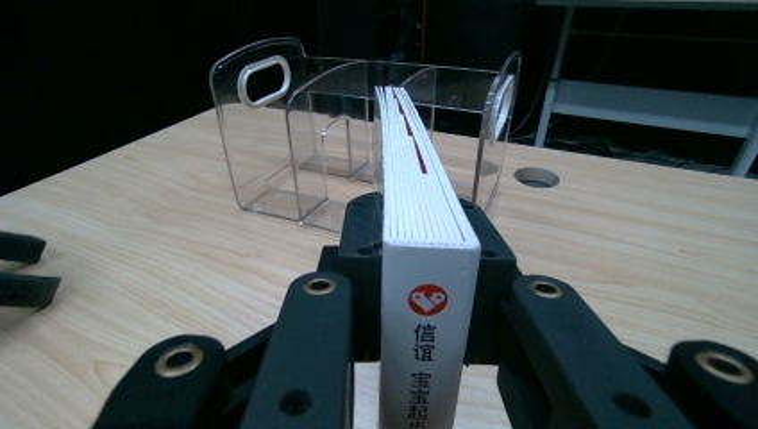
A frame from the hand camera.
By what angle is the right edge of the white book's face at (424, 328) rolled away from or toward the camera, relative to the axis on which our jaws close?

1° away.

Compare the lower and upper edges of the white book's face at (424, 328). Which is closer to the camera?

Upper.

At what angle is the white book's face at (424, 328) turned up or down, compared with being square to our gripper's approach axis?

5° down.

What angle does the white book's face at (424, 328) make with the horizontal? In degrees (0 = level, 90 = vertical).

79°.

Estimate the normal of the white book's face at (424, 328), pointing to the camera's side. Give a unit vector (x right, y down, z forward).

(0.02, 0.40, -0.92)

